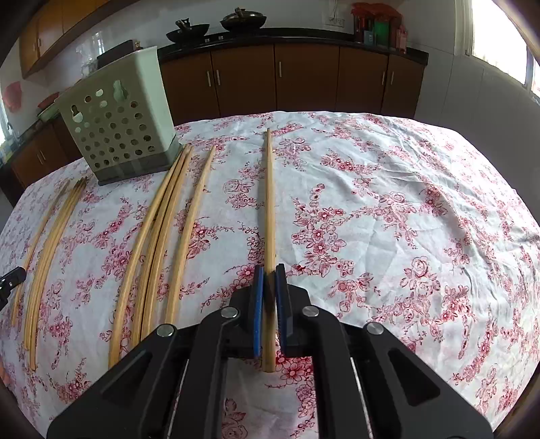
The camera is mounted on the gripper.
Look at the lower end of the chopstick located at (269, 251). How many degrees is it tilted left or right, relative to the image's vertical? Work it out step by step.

Ends: lower (270, 372); upper (269, 128)
Result: 0 degrees

